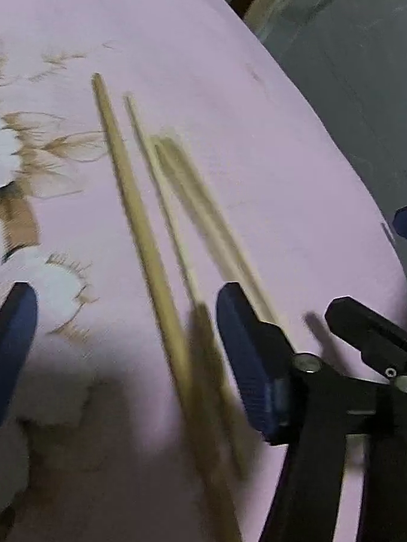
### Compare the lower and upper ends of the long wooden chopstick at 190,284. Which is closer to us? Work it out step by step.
Ends: upper 130,93; lower 241,475
Axis, lower to upper (right, down, forward): [-0.30, -0.92, 0.24]
Result: the lower end

